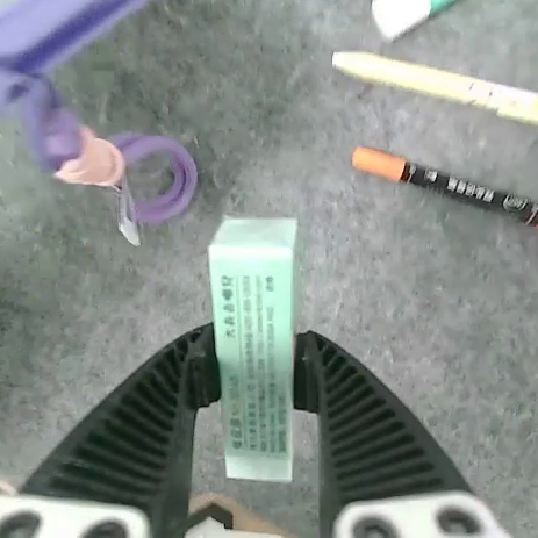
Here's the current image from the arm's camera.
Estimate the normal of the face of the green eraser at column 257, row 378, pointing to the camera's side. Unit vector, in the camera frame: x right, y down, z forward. x=-0.18, y=0.38, z=-0.91
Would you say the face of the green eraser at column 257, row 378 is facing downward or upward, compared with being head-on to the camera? down
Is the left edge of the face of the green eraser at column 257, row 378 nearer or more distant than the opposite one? more distant
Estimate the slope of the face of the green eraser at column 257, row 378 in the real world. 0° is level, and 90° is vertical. 23 degrees
